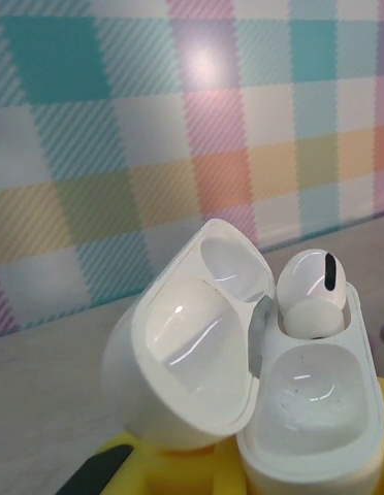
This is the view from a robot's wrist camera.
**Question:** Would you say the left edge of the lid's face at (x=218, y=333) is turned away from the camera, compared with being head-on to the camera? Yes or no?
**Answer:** no

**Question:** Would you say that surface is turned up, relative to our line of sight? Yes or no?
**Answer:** yes

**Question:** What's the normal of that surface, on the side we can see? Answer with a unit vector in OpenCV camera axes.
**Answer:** [0.61, -0.63, -0.48]

